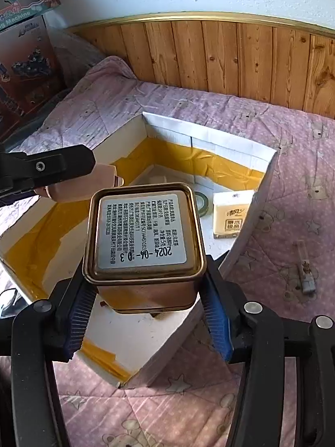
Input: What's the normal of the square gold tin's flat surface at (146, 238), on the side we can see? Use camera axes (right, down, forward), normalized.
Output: [-0.04, -0.50, -0.87]
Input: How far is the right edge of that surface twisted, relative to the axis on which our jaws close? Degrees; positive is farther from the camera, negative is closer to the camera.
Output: -6
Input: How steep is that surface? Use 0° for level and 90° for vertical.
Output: 7°
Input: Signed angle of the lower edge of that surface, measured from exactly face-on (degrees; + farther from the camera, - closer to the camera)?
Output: -27
